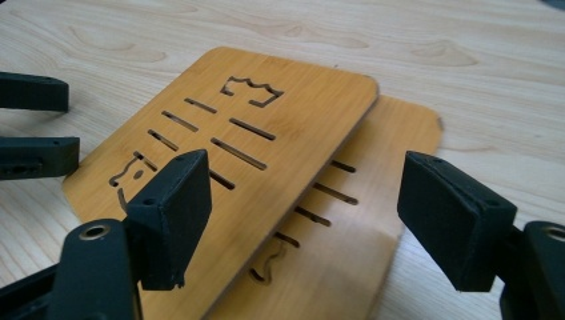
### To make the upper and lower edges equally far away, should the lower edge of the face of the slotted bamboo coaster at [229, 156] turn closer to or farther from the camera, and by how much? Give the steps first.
Normal (right, down, forward): [-0.26, -0.54, -0.80]
Result: turn it farther from the camera by 37°

